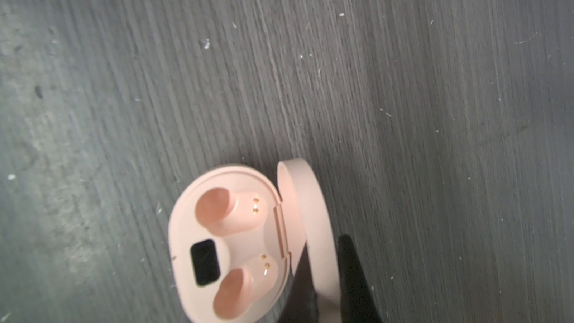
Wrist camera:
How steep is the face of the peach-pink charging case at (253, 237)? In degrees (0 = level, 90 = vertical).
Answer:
12 degrees.
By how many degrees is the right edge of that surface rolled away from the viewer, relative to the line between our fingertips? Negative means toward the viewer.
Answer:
28
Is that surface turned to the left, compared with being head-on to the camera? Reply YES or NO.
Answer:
NO
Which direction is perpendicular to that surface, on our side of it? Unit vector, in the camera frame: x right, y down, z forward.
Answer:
x=0.32, y=0.06, z=-0.94
